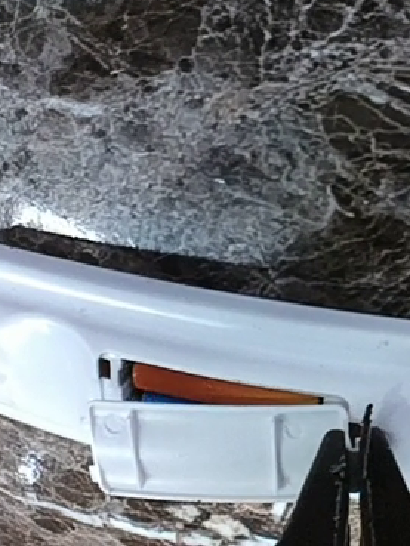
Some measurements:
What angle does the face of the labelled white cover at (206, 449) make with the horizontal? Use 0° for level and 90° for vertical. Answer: 17 deg
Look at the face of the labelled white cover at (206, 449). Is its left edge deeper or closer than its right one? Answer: Deeper
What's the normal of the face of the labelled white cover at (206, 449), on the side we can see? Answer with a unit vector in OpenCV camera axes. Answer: x=-0.19, y=0.05, z=-0.98
